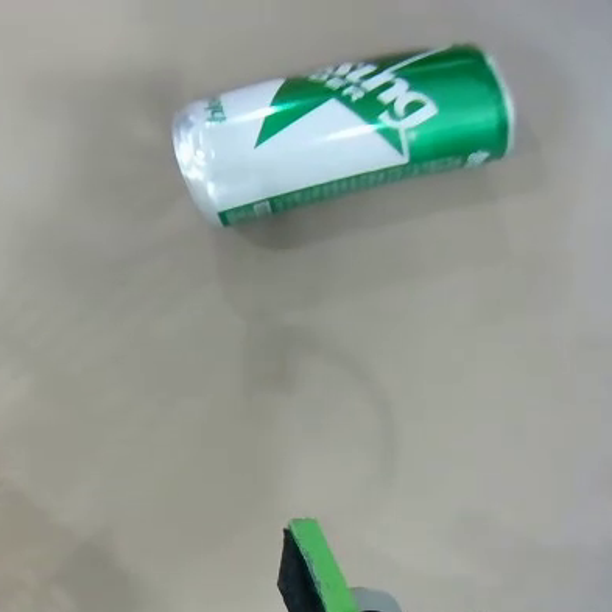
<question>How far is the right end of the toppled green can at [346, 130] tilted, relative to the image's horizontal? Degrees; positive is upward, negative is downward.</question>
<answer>14</answer>
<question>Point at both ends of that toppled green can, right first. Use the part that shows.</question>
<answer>[510, 96] and [182, 176]</answer>
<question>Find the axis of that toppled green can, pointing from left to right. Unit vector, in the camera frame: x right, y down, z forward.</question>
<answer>(0.97, -0.24, -0.03)</answer>
